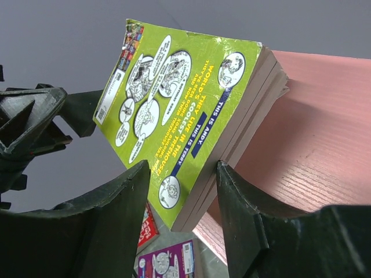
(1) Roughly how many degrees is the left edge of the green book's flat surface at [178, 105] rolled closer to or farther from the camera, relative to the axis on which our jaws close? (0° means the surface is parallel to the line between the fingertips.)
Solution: Farther from the camera by 42 degrees
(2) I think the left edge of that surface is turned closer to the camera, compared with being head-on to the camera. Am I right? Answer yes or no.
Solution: No
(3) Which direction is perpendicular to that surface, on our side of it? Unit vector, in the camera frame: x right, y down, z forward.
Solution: x=-0.69, y=-0.20, z=-0.69
